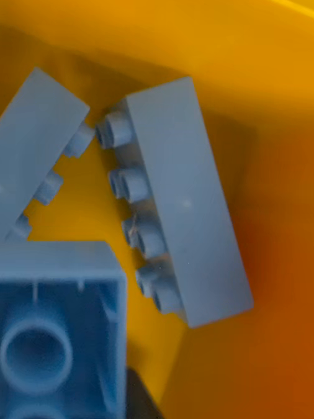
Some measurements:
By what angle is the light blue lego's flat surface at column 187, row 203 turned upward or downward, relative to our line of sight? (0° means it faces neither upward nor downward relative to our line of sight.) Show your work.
Normal (right, down, forward): x=0.28, y=0.11, z=-0.95
Result: Down by 6°.
